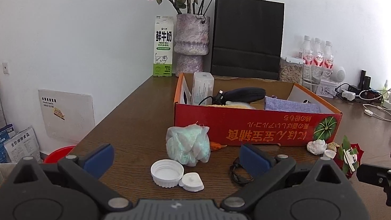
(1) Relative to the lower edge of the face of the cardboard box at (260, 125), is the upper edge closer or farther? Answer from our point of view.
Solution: Closer.
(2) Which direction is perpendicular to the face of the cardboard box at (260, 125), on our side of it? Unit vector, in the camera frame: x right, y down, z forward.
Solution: (0.01, 0.43, -0.90)
